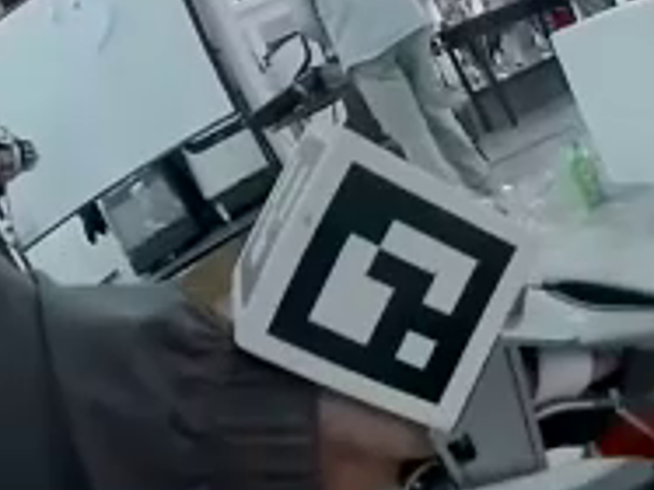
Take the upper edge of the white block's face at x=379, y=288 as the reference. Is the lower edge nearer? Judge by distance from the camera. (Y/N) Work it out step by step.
Normal (right, down, forward): (-0.16, 0.10, -0.98)
Result: N
